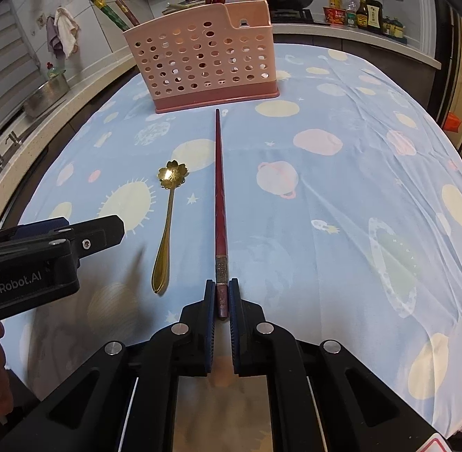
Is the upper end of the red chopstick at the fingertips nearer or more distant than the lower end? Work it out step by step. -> Ends: upper (217, 109); lower (223, 320)
Axis, lower to upper (right, down, forward): (-0.05, -0.84, 0.54)
Result: More distant.
